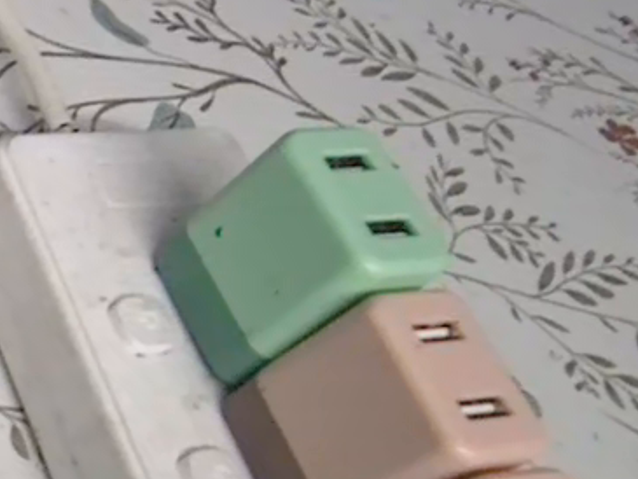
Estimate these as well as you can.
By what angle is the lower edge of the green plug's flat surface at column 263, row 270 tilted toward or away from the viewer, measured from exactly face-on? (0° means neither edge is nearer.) 4° away
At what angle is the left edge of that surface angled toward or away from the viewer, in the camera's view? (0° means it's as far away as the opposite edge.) 43° away
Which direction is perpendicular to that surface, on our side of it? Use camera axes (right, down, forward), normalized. x=-0.66, y=0.04, z=-0.75
